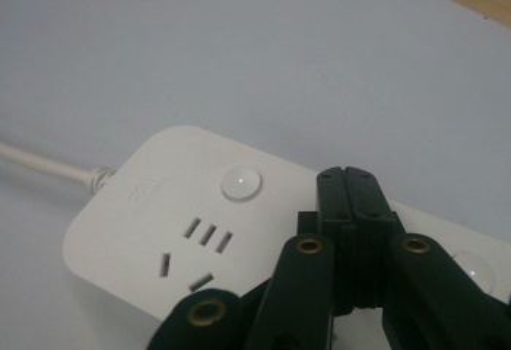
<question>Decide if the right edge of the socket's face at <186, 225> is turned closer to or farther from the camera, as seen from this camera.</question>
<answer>closer to the camera</answer>
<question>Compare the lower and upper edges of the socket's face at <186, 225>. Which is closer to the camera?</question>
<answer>the lower edge</answer>
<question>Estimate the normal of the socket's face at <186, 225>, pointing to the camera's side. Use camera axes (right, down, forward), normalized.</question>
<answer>[-0.13, -0.53, -0.84]</answer>
